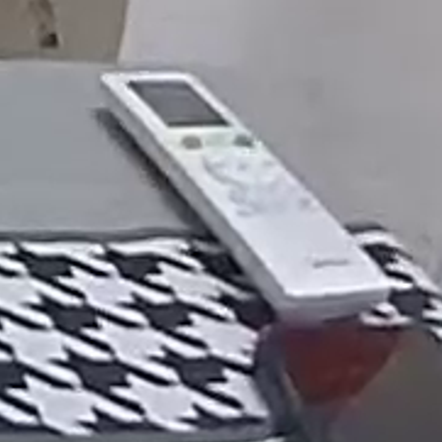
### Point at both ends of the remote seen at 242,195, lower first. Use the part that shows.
362,334 and 115,60

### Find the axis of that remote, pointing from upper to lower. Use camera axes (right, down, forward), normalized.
(0.46, 0.48, -0.75)

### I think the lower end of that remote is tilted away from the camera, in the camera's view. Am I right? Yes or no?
No.

